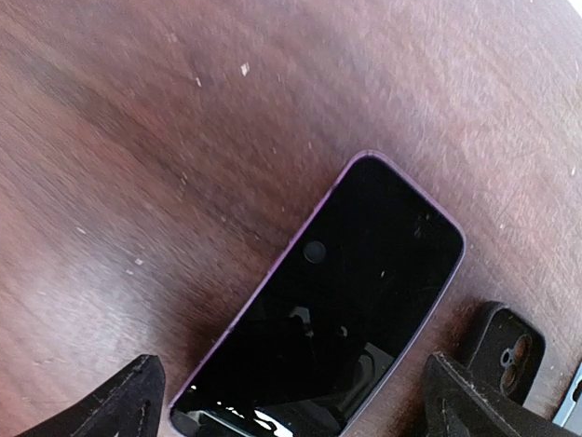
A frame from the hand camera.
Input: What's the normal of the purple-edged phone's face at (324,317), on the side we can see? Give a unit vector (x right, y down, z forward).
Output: [0.20, -0.07, -0.98]
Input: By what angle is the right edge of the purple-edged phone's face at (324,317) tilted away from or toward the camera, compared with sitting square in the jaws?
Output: Away by 12 degrees
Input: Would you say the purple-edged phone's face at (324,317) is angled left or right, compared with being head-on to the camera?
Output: Right
